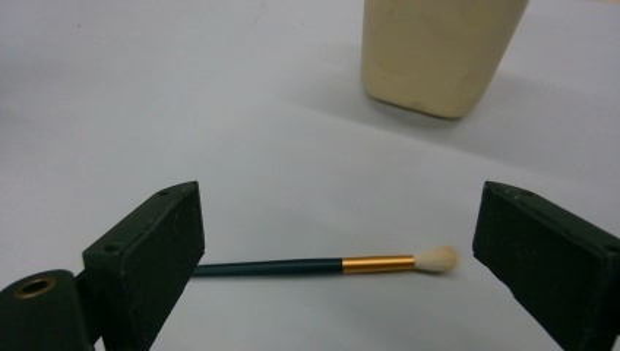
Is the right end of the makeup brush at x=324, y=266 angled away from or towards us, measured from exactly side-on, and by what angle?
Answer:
Towards by 3 degrees.
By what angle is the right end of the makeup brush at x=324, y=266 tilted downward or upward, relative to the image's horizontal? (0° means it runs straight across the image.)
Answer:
Up by 2 degrees.
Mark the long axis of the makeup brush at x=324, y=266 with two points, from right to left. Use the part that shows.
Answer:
x=457, y=261 and x=193, y=271
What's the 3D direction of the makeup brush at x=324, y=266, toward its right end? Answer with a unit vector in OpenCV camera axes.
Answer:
(1.00, -0.06, -0.08)
